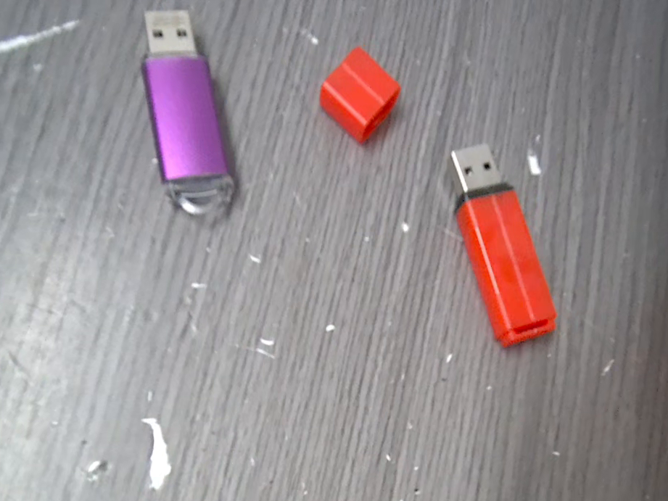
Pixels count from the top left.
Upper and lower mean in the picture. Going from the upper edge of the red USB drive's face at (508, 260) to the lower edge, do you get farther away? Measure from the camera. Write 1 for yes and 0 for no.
0
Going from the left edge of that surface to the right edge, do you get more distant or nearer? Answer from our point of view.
More distant.
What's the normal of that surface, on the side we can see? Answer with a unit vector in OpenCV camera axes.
(0.14, -0.46, -0.88)
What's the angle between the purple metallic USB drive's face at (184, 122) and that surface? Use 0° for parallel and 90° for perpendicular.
1 degree.
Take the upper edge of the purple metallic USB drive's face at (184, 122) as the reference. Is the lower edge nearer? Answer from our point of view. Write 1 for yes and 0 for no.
1
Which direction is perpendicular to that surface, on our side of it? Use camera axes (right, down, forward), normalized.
(0.15, -0.46, -0.88)
